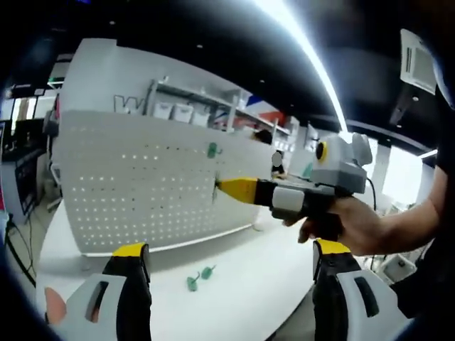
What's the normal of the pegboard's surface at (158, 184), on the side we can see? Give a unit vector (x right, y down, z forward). (0.63, 0.28, -0.73)
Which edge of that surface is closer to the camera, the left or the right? Left.
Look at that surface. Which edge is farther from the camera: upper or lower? Lower.
